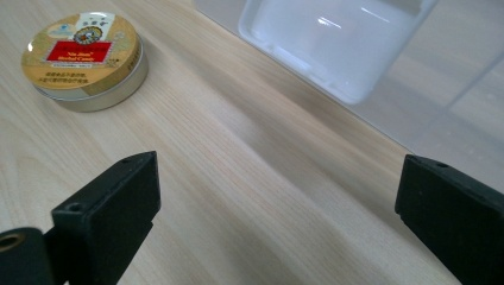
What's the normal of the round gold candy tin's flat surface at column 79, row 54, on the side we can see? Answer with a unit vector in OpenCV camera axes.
(0.00, -0.48, -0.88)

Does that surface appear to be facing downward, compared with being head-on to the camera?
No

